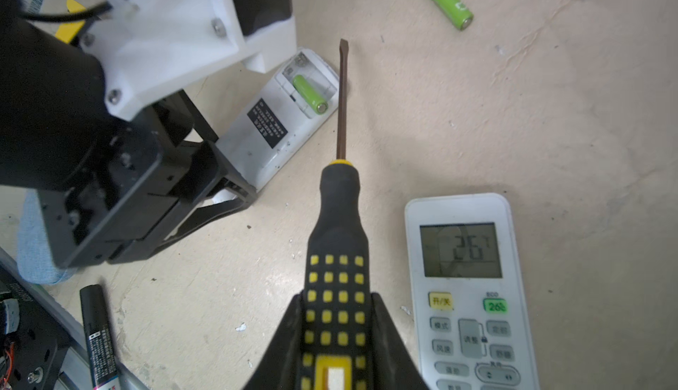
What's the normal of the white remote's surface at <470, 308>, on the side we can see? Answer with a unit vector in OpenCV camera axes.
[-0.33, -0.11, -0.94]
